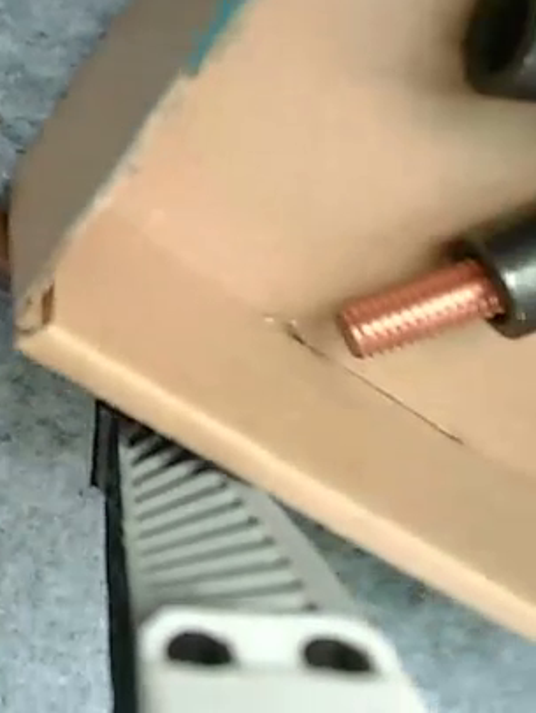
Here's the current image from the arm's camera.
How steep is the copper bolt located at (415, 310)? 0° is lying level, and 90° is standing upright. 3 degrees
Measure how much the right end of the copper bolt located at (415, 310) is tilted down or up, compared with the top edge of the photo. 22 degrees up
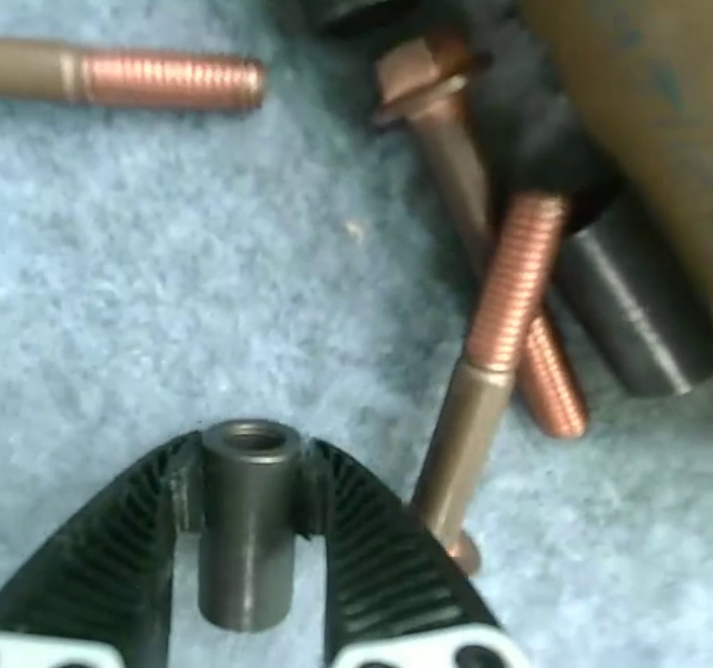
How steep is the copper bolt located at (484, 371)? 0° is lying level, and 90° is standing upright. 3 degrees
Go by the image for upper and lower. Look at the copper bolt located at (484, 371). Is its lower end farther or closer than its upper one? farther
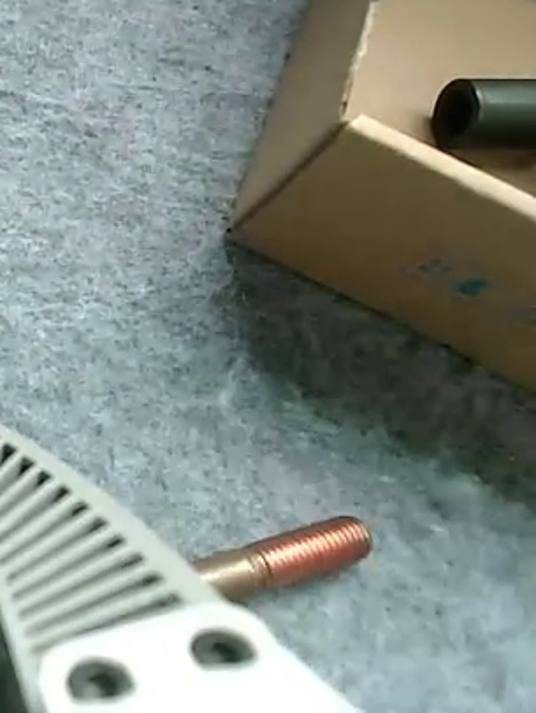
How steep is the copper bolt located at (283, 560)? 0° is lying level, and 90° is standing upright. 2 degrees
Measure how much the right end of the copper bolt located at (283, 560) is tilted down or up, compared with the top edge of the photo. 16 degrees up
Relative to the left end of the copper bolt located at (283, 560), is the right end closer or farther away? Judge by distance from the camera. farther away
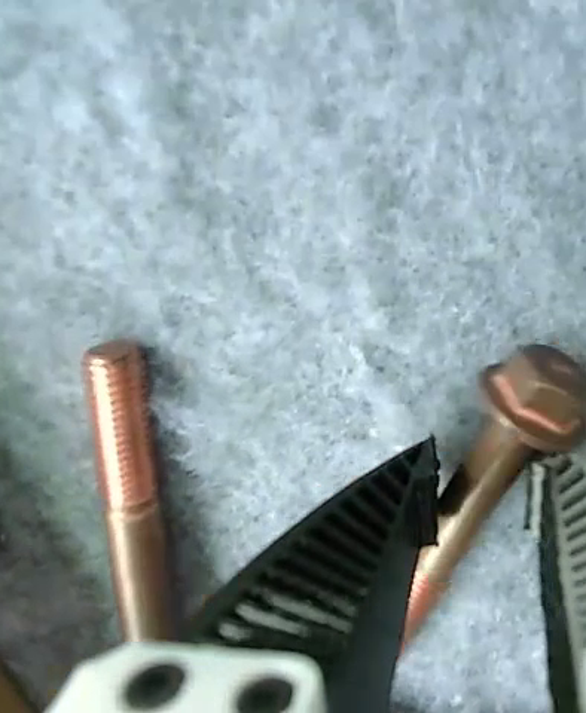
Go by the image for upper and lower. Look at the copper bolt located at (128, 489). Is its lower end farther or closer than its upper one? farther
